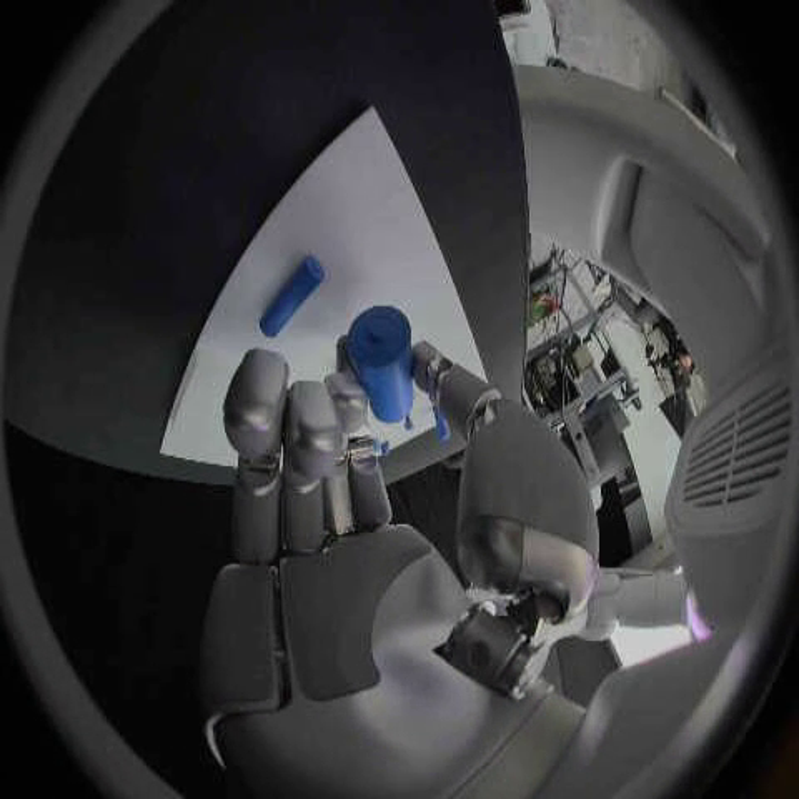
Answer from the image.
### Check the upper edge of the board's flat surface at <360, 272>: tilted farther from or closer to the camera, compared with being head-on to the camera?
closer

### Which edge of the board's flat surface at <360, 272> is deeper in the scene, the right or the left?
right

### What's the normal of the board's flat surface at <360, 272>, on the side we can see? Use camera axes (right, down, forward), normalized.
(0.26, 0.87, -0.41)

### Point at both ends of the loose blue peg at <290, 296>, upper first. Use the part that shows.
<319, 262> and <263, 332>

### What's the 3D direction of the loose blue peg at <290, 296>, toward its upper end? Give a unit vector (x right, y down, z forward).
(0.83, -0.43, -0.36)

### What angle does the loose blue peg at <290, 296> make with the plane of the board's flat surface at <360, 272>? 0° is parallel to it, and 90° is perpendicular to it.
1 degree

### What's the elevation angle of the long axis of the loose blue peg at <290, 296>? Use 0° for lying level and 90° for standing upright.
1 degree

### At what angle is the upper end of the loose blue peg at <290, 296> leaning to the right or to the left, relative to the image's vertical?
39 degrees right

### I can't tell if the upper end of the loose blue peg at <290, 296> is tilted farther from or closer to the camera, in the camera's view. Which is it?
closer

